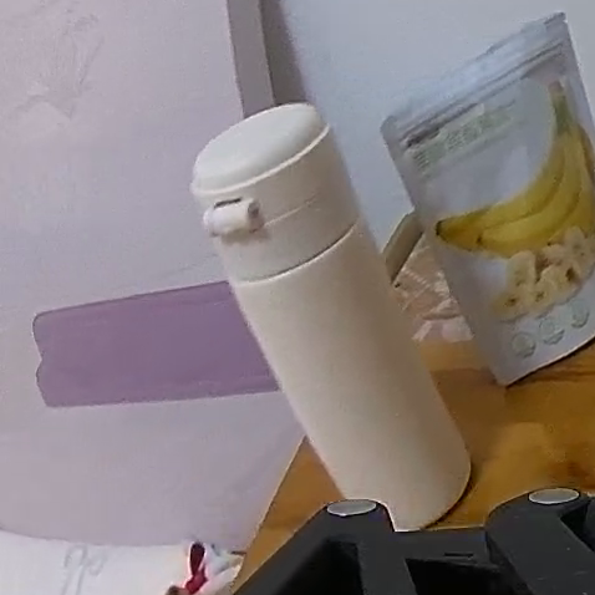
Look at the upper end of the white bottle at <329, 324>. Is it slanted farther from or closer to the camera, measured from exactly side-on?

closer

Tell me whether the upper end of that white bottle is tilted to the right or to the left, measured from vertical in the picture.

left

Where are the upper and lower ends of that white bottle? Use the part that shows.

<250, 116> and <430, 521>

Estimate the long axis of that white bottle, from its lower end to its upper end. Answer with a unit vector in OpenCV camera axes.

x=-0.39, y=-0.82, z=-0.42

